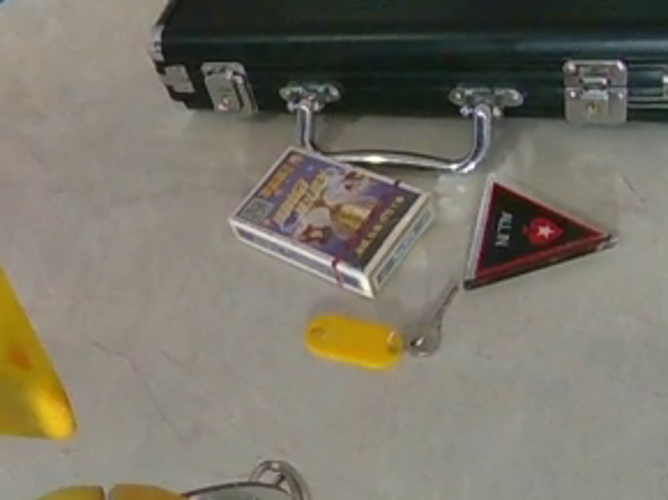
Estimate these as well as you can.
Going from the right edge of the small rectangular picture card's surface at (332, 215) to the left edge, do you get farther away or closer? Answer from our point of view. Farther away
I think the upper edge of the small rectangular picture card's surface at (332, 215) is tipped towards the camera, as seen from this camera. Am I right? No
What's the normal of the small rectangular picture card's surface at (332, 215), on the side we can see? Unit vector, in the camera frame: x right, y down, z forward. [-0.21, -0.59, -0.78]
